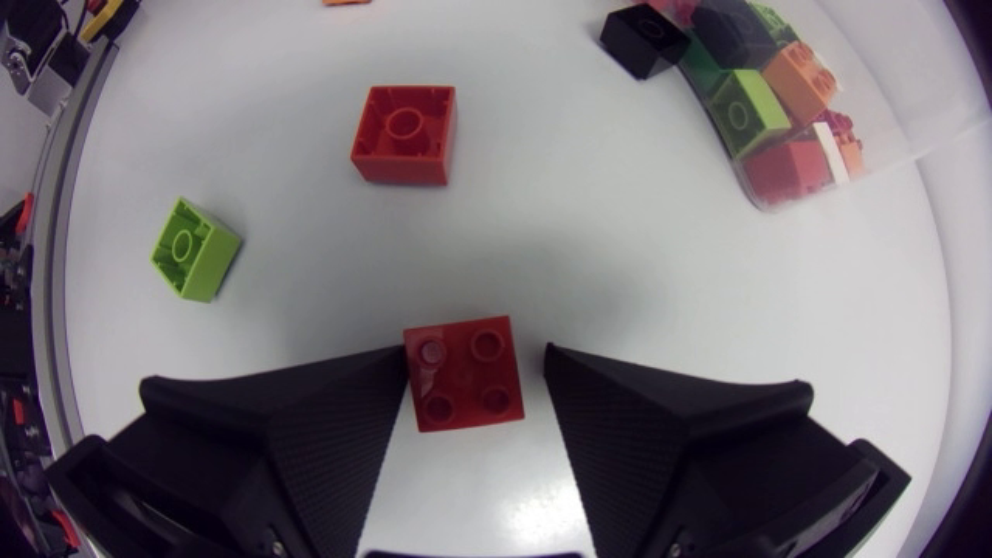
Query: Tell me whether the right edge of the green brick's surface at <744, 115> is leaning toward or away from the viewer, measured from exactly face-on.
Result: Toward
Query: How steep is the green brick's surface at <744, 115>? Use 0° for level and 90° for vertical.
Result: 87°
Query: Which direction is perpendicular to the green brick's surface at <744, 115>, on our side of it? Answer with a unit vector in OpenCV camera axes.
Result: x=-0.96, y=0.26, z=-0.03
